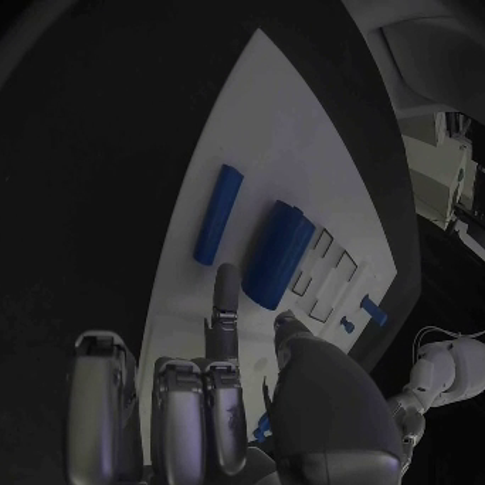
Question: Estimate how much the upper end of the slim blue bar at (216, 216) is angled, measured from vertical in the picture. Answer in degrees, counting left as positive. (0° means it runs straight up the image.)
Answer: -19

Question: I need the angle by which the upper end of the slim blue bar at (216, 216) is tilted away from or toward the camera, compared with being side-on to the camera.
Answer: Toward by 6°.

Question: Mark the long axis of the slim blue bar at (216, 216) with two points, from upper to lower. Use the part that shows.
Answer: (234, 168) and (201, 263)

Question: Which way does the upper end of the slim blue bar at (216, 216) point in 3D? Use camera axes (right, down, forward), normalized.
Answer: (0.42, -0.90, -0.14)

